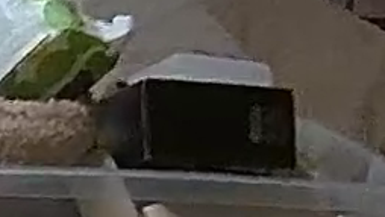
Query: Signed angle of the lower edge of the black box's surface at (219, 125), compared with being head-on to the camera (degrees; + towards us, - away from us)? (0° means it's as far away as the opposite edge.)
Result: 6
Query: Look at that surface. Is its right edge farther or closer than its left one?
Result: farther
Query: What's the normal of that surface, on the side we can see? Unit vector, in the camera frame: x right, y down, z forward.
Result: x=0.39, y=-0.11, z=-0.91
